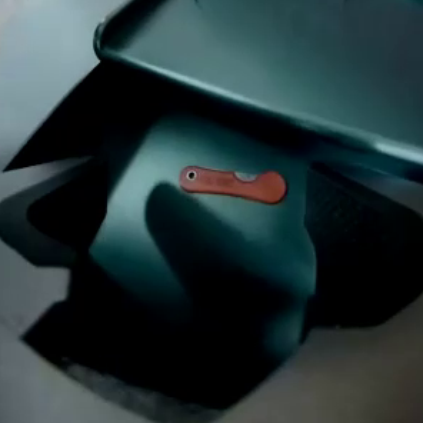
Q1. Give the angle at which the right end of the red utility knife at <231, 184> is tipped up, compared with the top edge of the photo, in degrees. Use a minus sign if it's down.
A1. -7

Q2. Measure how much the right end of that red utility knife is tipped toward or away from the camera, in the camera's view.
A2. toward by 4°

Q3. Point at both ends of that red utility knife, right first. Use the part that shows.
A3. <286, 189> and <179, 176>

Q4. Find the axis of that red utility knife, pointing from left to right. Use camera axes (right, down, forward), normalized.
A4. x=0.98, y=0.17, z=-0.13

